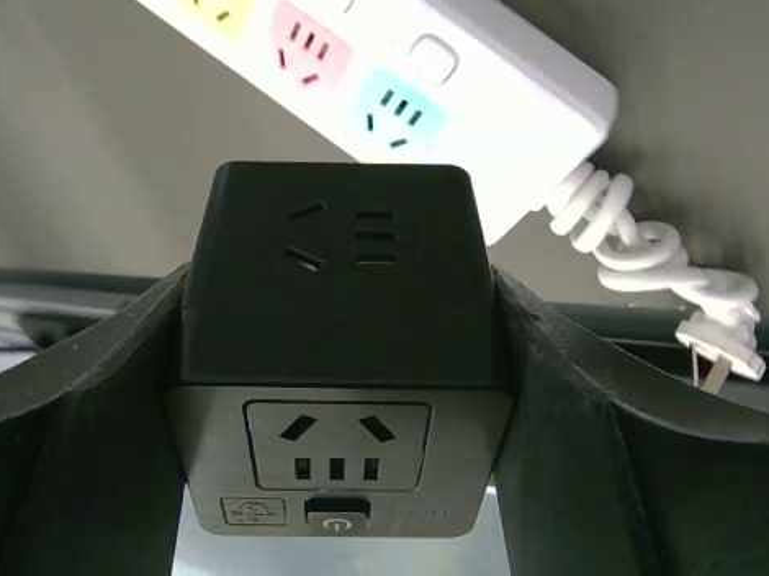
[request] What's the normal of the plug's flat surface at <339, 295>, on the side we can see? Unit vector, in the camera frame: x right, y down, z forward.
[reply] x=0.07, y=-0.59, z=-0.80
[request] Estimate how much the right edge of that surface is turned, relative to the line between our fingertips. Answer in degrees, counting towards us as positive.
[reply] -1
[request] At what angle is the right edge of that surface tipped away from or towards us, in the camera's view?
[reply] Away by 1 degree.
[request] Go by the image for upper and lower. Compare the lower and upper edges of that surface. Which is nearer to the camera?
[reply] Lower.
